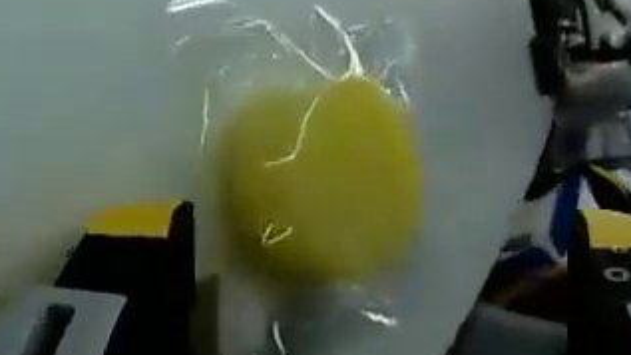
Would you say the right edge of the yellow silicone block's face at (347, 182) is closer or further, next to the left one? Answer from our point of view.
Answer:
further
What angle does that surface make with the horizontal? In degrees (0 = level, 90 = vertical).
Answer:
10 degrees
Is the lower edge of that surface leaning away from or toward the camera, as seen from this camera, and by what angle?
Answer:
0 degrees
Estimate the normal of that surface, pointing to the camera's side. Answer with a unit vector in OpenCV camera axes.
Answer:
x=0.63, y=0.00, z=-0.77
